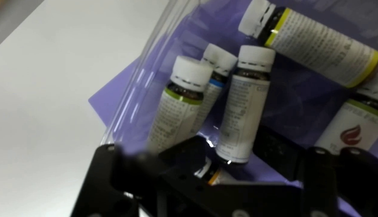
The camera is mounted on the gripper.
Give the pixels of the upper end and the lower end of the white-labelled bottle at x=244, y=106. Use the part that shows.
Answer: x=260, y=46 and x=229, y=163
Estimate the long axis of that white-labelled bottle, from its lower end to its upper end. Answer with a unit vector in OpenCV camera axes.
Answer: x=0.17, y=-0.94, z=-0.28
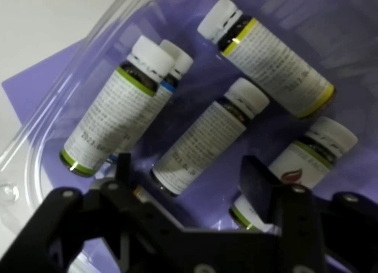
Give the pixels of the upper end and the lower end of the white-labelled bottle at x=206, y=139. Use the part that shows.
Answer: x=255, y=86 and x=160, y=189
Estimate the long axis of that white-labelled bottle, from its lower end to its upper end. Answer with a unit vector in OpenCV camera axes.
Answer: x=0.65, y=-0.74, z=-0.15
